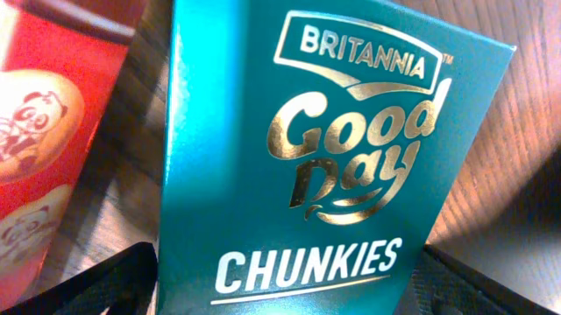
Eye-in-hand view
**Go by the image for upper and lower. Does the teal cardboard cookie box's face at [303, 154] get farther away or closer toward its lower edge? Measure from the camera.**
farther away

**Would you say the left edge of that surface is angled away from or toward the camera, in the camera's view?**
toward

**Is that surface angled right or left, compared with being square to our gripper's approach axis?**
right

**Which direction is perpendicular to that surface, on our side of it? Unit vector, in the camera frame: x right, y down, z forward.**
(0.25, 0.32, -0.91)

